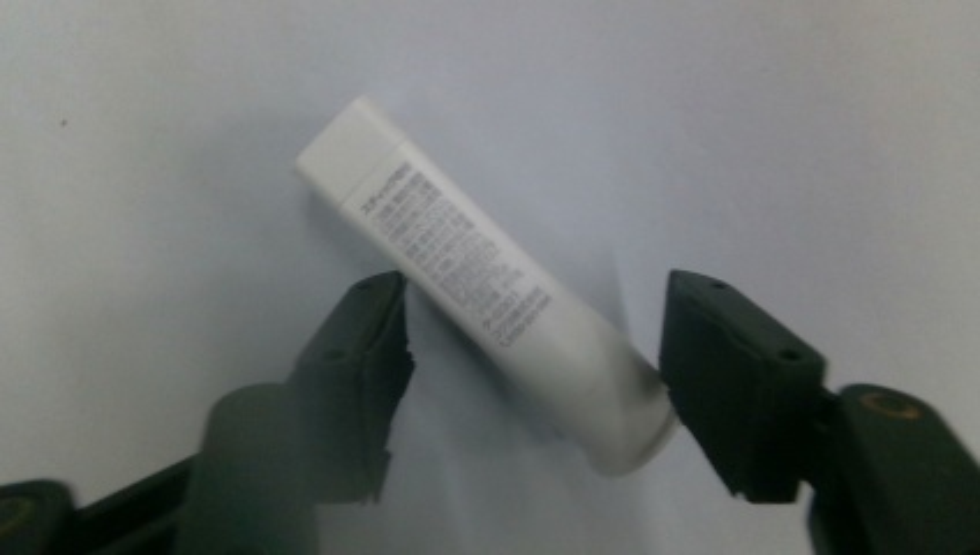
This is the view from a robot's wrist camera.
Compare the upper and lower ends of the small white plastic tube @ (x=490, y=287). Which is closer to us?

Upper.

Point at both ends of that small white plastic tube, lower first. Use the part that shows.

(x=654, y=452) and (x=329, y=125)

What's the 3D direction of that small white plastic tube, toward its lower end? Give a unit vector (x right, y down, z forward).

(0.70, 0.71, 0.12)

